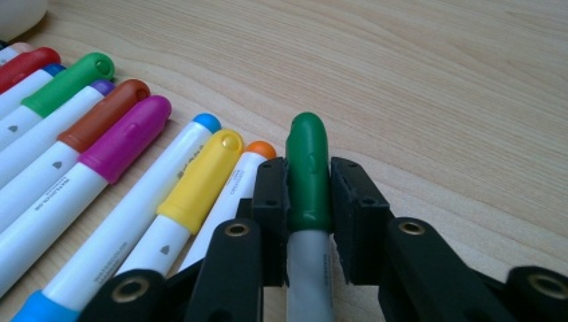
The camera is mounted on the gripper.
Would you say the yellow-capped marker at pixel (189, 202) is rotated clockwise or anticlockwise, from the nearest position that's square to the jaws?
Clockwise
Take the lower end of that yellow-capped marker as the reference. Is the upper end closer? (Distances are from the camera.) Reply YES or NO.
NO
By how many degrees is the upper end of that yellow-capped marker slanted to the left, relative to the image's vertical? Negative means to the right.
-33
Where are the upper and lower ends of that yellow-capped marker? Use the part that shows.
(234, 131) and (136, 284)
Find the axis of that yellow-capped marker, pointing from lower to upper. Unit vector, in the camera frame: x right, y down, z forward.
(0.41, -0.80, 0.43)
